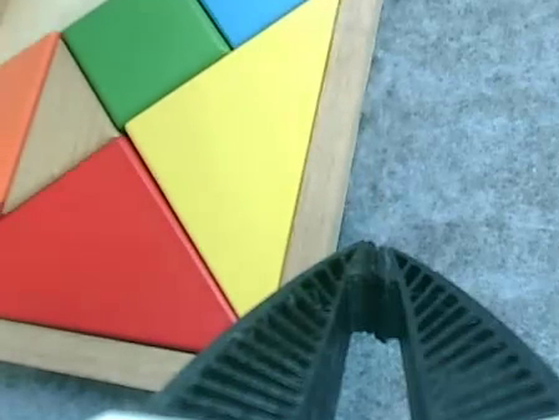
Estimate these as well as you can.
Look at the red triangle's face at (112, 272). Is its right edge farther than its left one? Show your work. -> Normal (right, down, forward): x=-0.30, y=-0.11, z=-0.95
Result: No.
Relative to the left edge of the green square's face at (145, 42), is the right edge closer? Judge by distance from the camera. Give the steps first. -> Normal (right, down, forward): x=-0.25, y=-0.12, z=-0.96
Result: Yes.
